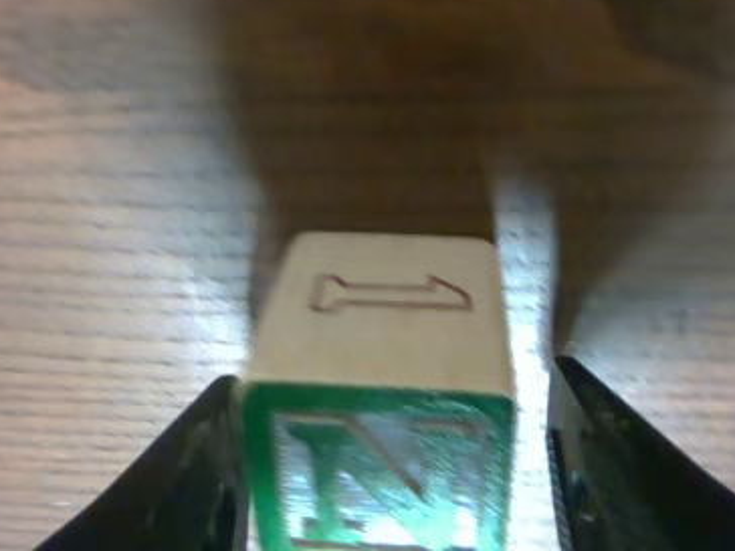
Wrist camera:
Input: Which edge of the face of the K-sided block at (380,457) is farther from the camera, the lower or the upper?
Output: the lower edge
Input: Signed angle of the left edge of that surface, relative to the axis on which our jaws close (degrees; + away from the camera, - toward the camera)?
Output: 3
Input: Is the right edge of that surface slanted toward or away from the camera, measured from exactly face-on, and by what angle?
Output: toward the camera by 5 degrees
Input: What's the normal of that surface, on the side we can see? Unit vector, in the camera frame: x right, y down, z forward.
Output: x=-0.09, y=0.45, z=-0.89
